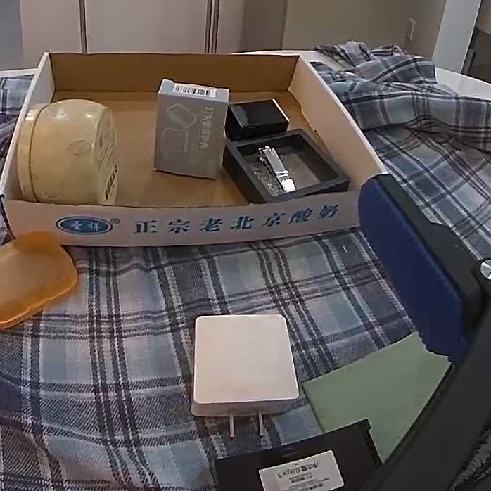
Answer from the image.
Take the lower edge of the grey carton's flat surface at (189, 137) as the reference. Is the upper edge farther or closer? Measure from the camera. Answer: closer
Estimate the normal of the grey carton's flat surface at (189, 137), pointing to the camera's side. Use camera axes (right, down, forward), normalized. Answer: x=-0.01, y=0.71, z=-0.71
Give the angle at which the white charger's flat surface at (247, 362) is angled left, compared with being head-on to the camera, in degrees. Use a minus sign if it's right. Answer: -10
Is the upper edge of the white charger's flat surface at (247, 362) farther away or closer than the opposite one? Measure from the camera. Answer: farther away
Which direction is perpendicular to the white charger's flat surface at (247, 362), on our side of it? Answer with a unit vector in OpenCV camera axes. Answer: x=0.14, y=-0.66, z=-0.74
